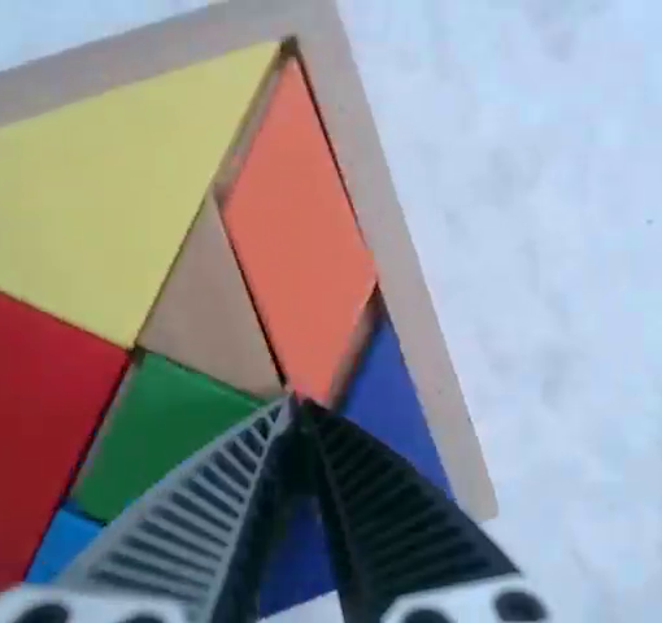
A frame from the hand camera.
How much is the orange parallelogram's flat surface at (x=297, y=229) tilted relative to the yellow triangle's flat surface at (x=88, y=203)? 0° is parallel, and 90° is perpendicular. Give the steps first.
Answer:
Normal (right, down, forward): [0.10, 0.06, -0.99]
Other normal: [0.06, 0.03, -1.00]
Result: 3 degrees
